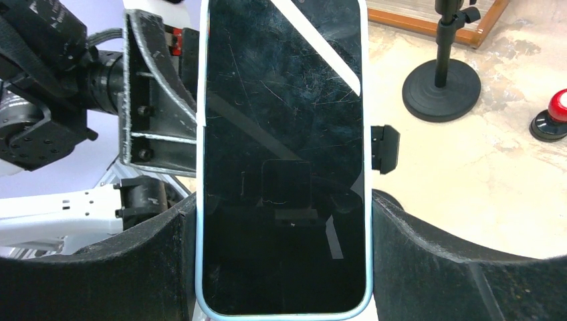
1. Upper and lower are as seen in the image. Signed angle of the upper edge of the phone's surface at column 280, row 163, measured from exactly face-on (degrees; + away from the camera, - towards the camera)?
5
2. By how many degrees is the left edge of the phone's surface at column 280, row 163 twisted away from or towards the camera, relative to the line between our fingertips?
0°
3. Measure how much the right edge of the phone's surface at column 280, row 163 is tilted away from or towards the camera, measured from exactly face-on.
2° towards
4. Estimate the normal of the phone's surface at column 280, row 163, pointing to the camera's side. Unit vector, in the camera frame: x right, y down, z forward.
x=-0.02, y=-0.10, z=-0.99
